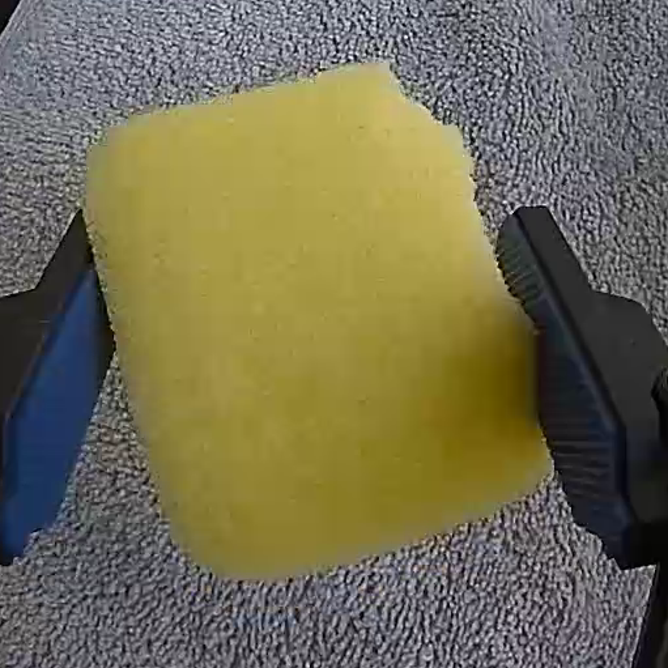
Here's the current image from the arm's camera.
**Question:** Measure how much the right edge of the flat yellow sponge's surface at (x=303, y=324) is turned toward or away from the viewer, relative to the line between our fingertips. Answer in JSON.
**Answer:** {"direction": "away", "degrees": 5}

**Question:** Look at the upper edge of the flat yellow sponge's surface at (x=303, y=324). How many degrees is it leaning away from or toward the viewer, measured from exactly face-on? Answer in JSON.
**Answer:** {"direction": "away", "degrees": 6}

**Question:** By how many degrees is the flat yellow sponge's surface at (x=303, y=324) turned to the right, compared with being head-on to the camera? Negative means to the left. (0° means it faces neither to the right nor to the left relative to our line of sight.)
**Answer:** 6

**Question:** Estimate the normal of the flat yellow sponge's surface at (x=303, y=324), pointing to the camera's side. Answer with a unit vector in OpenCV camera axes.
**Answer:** [0.13, -0.09, -0.99]

